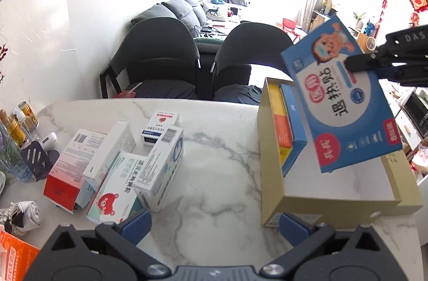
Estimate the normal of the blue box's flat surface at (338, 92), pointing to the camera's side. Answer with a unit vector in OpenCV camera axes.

[-0.84, 0.00, -0.55]

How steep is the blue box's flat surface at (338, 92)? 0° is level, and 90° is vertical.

69 degrees.

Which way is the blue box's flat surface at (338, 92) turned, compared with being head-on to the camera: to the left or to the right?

To the left.

